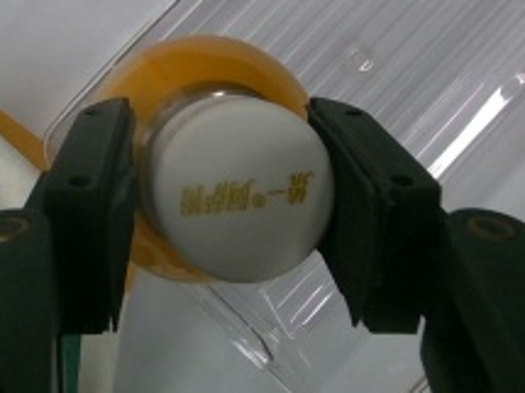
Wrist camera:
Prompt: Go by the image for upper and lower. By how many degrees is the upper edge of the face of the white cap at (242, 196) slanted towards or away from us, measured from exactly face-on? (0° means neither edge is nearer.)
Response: 9 degrees towards

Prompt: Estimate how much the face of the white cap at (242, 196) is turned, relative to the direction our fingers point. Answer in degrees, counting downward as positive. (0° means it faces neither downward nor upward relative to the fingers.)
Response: -18

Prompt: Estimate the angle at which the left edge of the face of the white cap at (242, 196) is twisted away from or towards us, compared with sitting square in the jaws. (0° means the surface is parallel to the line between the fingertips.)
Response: 4 degrees towards

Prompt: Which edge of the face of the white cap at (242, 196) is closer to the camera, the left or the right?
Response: left

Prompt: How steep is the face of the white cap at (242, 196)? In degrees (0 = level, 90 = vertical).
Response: 2 degrees

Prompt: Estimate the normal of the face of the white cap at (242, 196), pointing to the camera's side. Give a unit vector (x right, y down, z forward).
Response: (0.24, 0.15, -0.96)

